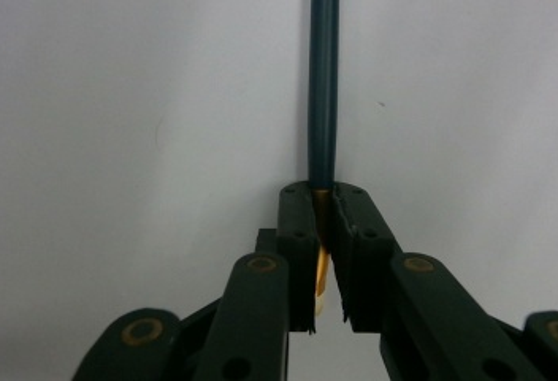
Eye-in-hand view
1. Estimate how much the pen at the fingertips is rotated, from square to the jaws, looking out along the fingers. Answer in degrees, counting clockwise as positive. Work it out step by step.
Ends: upper column 322, row 0; lower column 322, row 313
Axis, lower to upper (right, down, forward): (-0.04, -0.95, -0.29)
Fingers: (0.03, -0.31, 0.95)
Result: -2
